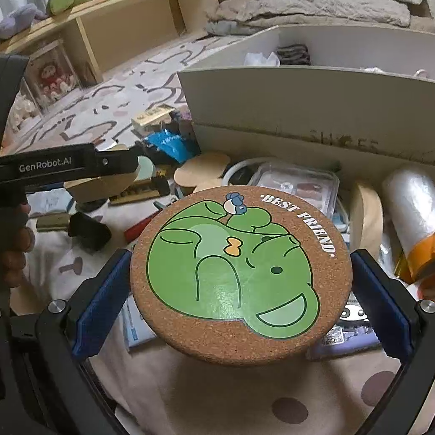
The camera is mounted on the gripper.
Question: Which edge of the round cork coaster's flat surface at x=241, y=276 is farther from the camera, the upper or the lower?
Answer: upper

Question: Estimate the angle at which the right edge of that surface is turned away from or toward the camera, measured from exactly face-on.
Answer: 1° toward

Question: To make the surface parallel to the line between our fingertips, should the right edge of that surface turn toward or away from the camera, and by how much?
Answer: turn it 1° away from the camera

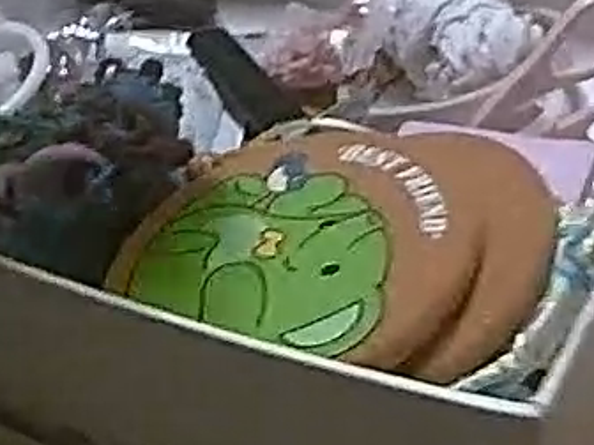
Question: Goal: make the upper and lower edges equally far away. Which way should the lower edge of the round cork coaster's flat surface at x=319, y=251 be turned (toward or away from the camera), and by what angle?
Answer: turn it 48° away from the camera

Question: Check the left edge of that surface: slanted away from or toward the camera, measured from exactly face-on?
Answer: away

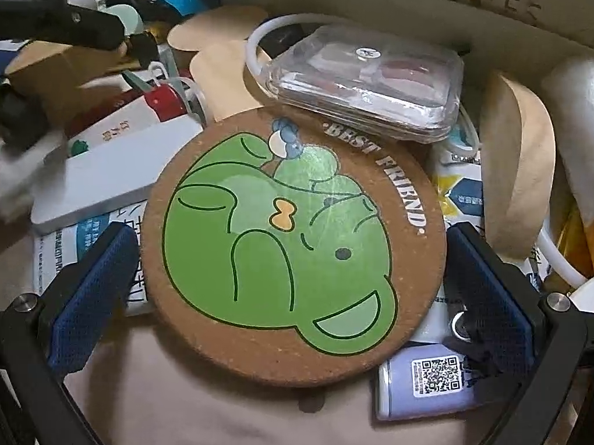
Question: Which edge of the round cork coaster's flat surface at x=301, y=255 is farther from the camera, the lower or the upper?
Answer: upper

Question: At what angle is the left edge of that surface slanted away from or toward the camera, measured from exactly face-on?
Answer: 1° toward

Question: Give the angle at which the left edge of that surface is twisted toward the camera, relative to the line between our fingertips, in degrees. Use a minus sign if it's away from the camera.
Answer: -1

